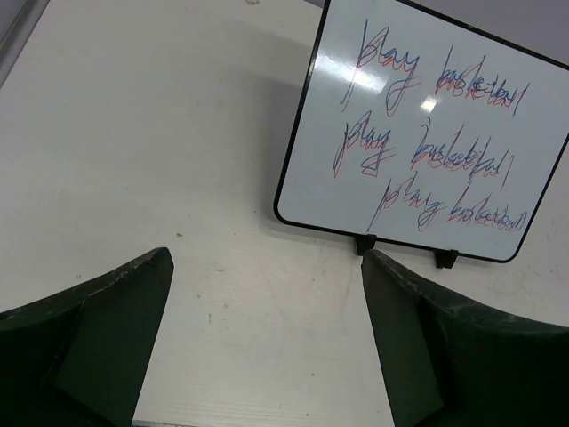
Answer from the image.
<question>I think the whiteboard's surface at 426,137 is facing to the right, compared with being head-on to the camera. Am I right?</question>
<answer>Yes.</answer>
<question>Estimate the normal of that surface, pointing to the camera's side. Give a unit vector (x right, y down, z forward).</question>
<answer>[0.22, 0.29, -0.93]</answer>
